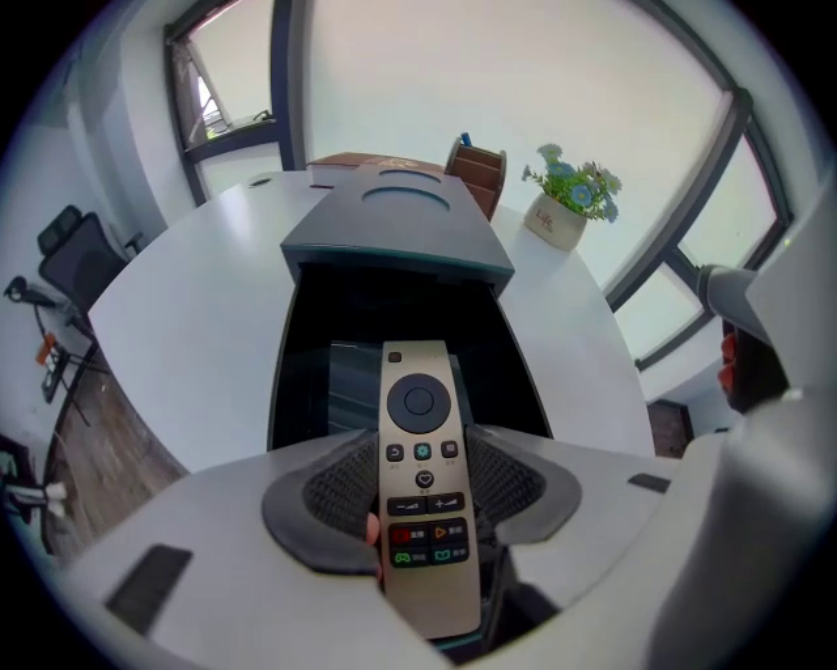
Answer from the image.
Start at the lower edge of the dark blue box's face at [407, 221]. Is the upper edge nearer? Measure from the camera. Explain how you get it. Normal (right, down, forward): x=0.17, y=-0.56, z=-0.82
Result: Nope
